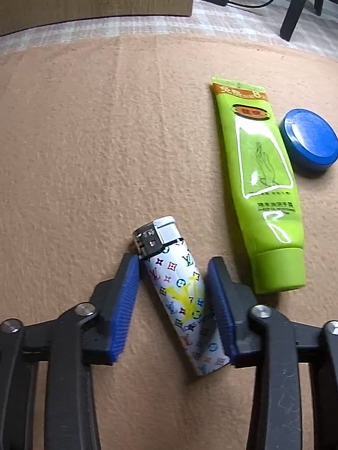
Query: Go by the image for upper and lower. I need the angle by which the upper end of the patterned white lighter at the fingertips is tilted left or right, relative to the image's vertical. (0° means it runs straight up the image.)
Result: left by 22 degrees
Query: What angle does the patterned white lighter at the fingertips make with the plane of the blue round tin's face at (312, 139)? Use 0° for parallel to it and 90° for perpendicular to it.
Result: 5 degrees
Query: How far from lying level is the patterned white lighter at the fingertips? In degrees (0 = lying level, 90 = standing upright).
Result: 6 degrees
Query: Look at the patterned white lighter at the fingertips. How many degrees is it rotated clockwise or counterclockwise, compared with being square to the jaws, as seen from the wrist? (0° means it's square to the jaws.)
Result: counterclockwise by 24 degrees
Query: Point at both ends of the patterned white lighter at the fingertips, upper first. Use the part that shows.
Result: (153, 220) and (213, 372)
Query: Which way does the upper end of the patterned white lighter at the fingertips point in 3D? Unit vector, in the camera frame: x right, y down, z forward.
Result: (-0.35, -0.93, 0.15)
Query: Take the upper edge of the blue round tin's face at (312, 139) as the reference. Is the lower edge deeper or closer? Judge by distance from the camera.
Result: closer
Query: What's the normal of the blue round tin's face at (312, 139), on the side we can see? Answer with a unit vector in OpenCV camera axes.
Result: (0.05, -0.26, -0.96)
